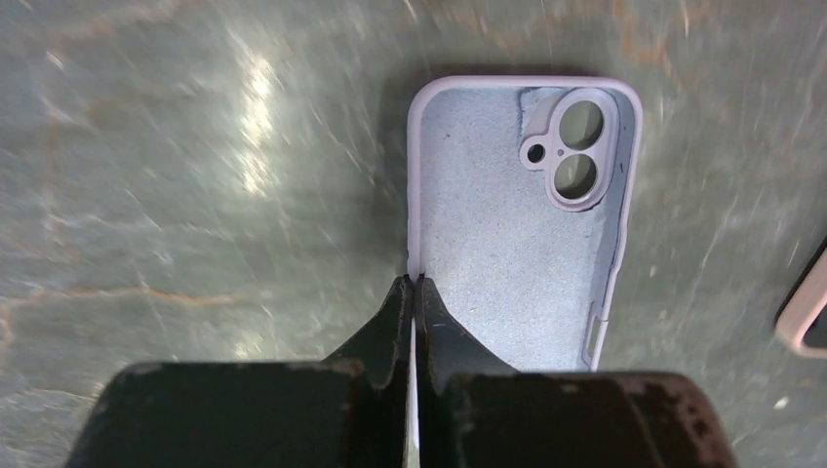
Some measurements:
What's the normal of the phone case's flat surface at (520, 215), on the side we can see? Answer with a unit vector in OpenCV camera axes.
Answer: x=0.11, y=0.37, z=-0.92
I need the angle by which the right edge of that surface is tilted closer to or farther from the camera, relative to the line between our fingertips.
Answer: 7 degrees farther from the camera.
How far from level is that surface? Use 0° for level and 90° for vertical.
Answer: 4 degrees.
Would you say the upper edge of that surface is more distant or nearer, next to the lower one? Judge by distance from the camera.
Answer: Nearer.
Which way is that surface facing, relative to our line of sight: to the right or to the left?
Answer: To the right.
